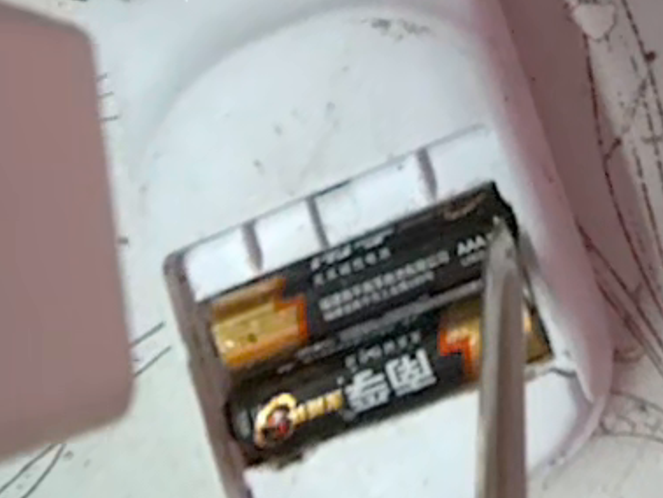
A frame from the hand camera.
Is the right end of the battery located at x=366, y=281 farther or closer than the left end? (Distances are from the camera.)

Closer.

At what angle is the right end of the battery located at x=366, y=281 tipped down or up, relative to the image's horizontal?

24° up.

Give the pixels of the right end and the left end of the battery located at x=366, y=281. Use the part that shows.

x=510, y=216 and x=216, y=348

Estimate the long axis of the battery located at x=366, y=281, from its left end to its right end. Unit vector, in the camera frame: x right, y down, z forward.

[0.87, -0.37, -0.33]

